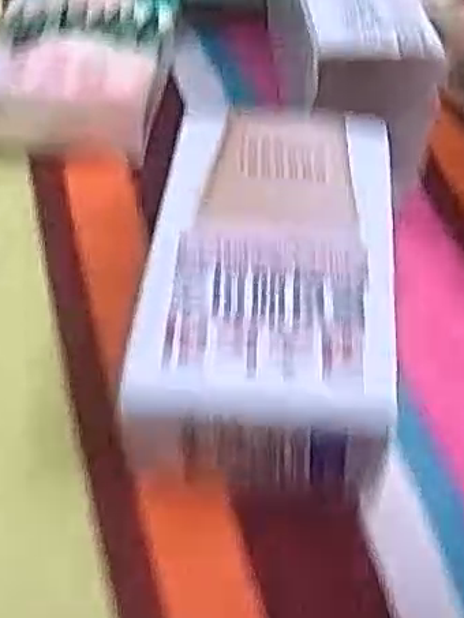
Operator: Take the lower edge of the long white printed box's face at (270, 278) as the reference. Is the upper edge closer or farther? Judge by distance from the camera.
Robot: farther
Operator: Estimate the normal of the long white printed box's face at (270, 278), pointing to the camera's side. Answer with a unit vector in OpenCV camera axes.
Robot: x=0.01, y=-0.63, z=-0.78
